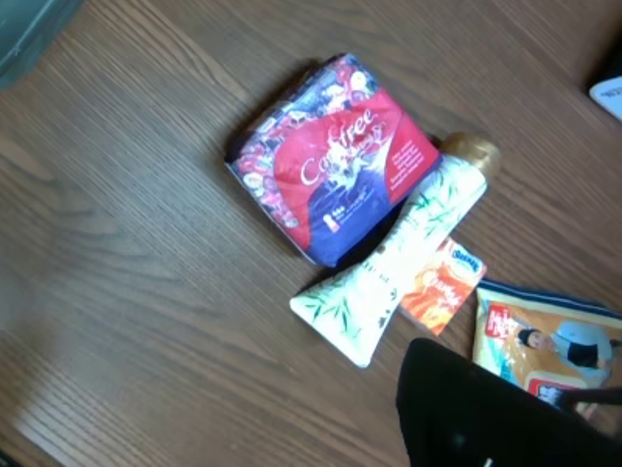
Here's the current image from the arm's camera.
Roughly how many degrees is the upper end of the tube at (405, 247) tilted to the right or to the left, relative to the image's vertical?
39° right
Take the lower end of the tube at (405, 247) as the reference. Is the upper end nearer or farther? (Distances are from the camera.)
Farther
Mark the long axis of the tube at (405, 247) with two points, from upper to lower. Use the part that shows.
(489, 142) and (329, 343)
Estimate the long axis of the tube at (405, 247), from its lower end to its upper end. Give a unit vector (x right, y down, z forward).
[0.60, -0.77, 0.20]
